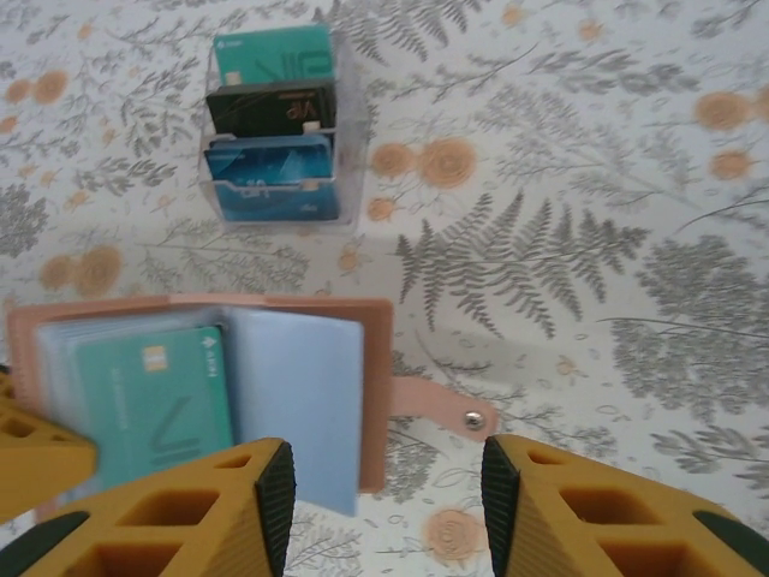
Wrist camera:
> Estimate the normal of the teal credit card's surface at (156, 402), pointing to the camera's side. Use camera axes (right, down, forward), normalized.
(0.33, 0.18, -0.93)
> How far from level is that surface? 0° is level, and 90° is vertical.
43°
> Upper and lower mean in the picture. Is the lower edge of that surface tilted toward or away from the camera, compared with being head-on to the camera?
Away from the camera
